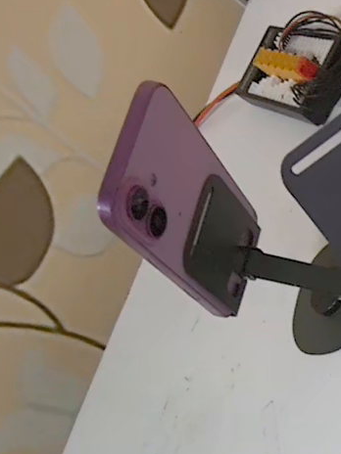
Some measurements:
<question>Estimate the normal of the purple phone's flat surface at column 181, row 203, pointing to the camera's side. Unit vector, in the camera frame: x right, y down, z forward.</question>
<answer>[0.87, 0.11, -0.47]</answer>
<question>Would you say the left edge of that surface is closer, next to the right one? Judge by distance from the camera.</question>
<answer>yes</answer>
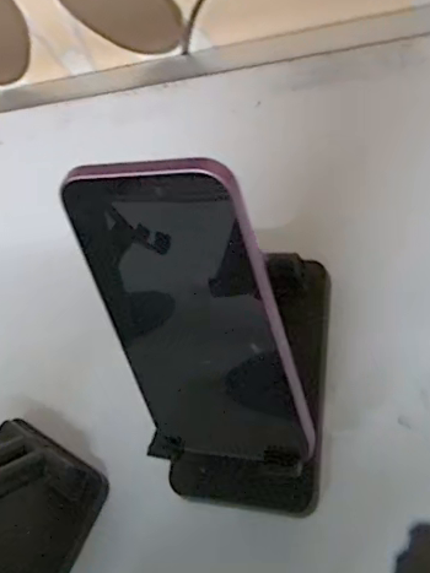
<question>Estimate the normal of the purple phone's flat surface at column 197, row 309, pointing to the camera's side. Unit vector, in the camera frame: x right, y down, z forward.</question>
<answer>[-0.26, 0.70, -0.67]</answer>
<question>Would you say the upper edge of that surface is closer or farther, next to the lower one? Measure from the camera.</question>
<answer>closer</answer>
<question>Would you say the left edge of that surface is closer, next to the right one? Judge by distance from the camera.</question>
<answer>no</answer>
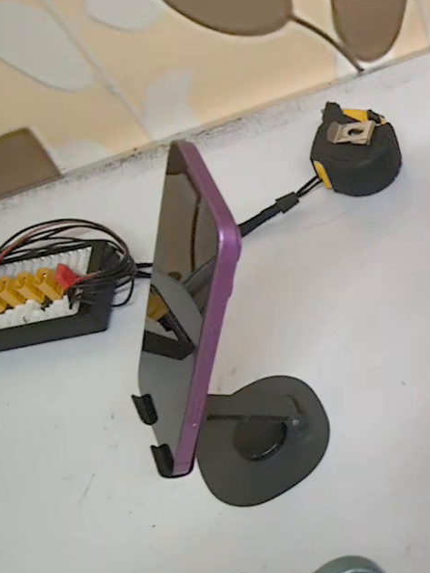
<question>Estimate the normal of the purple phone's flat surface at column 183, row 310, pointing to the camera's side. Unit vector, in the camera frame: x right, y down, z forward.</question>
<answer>[-0.95, 0.01, -0.32]</answer>
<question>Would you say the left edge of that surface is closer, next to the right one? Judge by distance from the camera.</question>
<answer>no</answer>
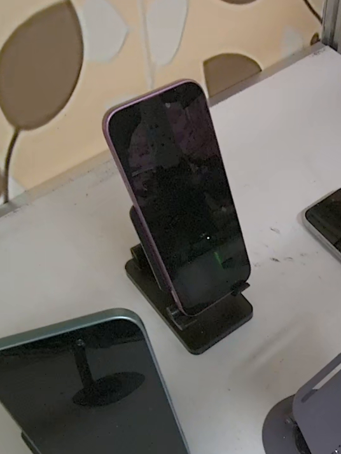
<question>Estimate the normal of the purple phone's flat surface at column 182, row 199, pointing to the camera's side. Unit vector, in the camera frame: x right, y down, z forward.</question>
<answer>[0.44, 0.25, -0.86]</answer>
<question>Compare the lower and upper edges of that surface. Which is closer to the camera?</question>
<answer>the upper edge</answer>
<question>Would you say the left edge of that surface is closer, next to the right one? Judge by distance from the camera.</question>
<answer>yes</answer>
